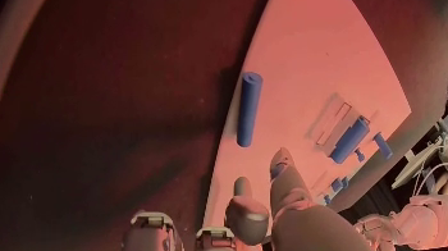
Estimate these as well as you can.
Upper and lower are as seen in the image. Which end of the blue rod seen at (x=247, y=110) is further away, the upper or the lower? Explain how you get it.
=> Ends: lower (x=242, y=146); upper (x=254, y=72)
Axis, upper to lower (right, down, forward): (-0.04, 0.79, 0.61)
Result: The lower end.
